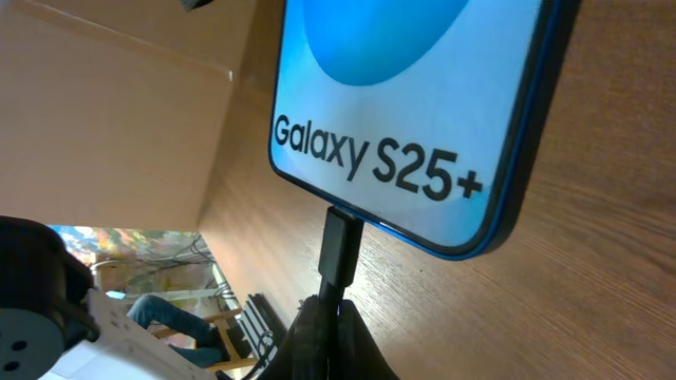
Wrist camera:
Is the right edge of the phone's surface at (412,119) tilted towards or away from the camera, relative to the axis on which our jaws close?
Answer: Towards
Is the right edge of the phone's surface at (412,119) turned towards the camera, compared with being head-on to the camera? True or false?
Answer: True
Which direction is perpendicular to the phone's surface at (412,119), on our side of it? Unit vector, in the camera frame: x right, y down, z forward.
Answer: [-0.75, 0.02, -0.67]
